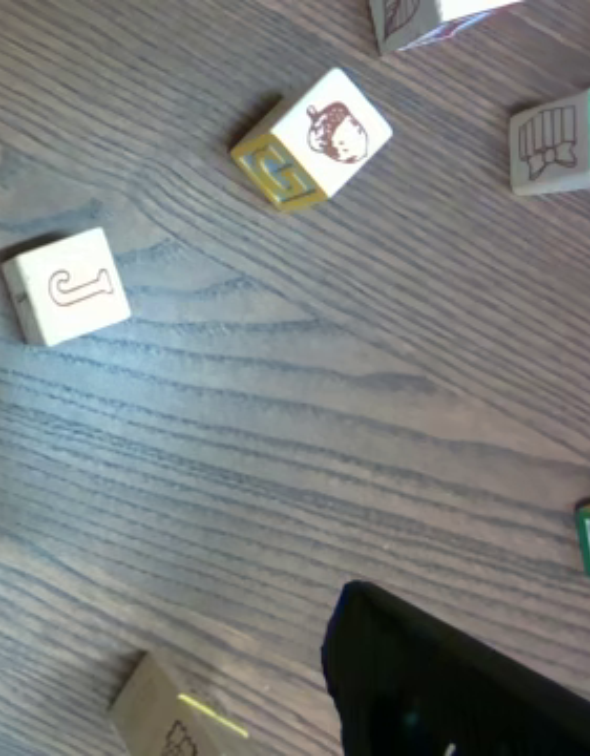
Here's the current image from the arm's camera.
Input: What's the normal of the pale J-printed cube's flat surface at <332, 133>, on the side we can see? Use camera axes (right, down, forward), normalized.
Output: x=0.52, y=0.07, z=-0.85
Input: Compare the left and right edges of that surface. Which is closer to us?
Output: left
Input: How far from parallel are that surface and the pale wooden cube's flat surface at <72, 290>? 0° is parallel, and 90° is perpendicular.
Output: 1 deg
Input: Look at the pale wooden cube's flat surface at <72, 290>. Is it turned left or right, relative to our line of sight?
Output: right
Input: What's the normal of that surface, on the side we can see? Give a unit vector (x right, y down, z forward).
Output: x=0.50, y=0.06, z=-0.86
